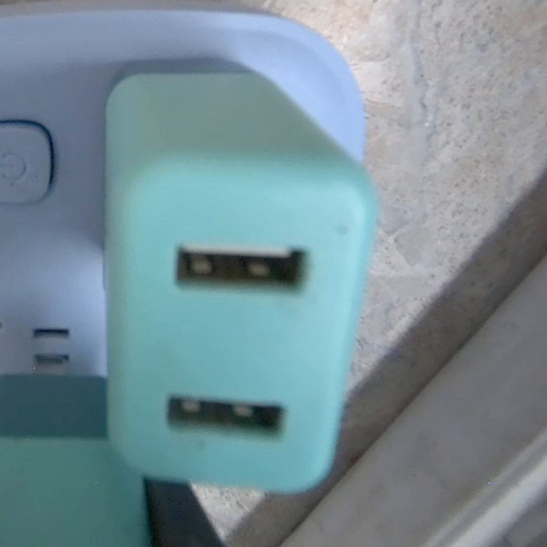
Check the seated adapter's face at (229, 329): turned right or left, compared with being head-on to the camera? right
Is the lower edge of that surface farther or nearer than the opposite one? farther
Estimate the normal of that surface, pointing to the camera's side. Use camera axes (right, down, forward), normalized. x=0.27, y=0.54, z=-0.80
